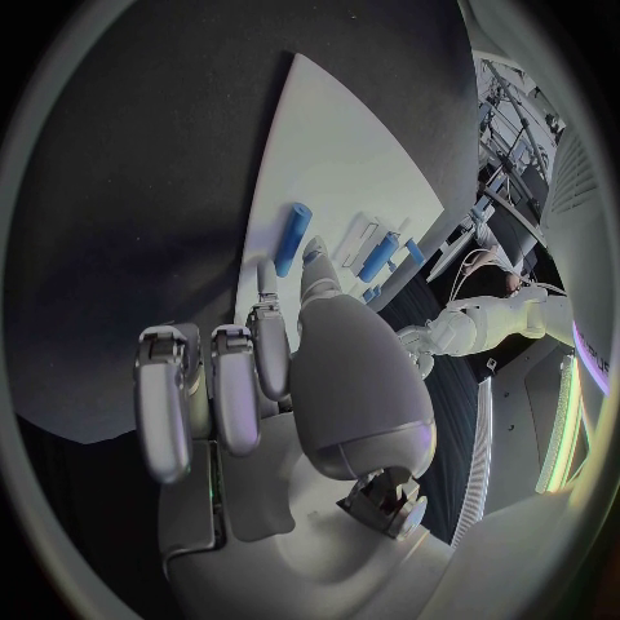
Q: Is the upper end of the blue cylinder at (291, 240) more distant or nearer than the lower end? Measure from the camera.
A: nearer
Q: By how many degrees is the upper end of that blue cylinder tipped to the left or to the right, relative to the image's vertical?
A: to the right by 22°
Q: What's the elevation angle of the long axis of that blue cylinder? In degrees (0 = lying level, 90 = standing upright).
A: 2°
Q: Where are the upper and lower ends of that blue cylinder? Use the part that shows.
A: (305, 206) and (277, 275)
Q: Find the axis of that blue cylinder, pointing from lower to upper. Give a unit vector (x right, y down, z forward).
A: x=0.44, y=-0.54, z=-0.72
